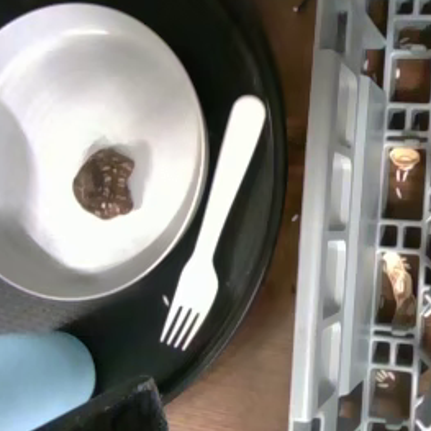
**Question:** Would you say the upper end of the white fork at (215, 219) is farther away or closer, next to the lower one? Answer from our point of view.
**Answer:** closer

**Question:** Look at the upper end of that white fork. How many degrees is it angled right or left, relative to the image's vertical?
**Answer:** right by 16°

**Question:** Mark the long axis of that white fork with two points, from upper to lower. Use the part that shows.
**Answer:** (252, 96) and (178, 348)

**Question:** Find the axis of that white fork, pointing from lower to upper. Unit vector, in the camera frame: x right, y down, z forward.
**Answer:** x=0.26, y=-0.95, z=-0.17

